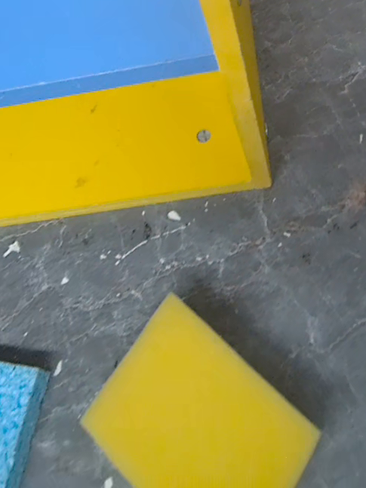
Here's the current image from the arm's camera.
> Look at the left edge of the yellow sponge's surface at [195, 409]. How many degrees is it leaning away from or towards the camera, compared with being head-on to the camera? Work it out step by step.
Normal (right, down, forward): (-0.24, -0.28, -0.93)
Result: 13° away.
